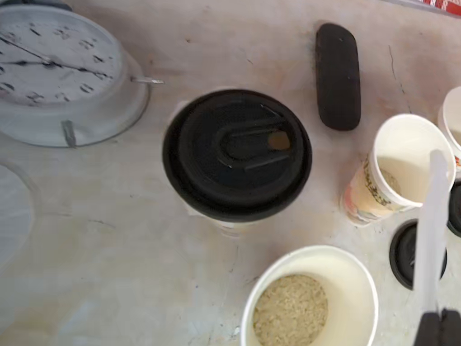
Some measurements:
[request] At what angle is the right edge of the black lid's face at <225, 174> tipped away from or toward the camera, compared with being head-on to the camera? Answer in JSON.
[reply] {"direction": "none", "degrees": 0}
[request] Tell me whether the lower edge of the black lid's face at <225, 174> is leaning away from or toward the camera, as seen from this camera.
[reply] toward
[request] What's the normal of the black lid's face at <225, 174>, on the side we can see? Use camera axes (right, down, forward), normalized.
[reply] [0.01, -0.29, -0.96]
